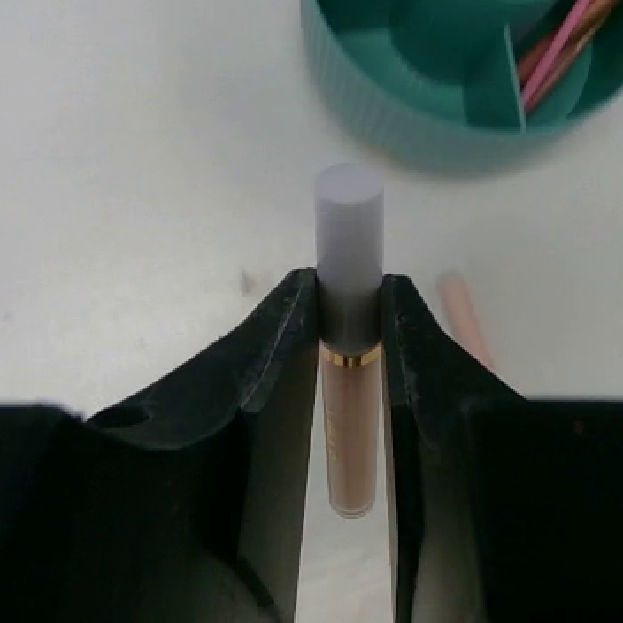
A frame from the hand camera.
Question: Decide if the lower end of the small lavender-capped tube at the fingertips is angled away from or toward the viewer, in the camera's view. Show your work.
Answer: Ends: lower (355, 515); upper (350, 165)
Axis, upper to lower (right, down, forward): (0.05, 0.77, 0.64)
Result: Away from the viewer.

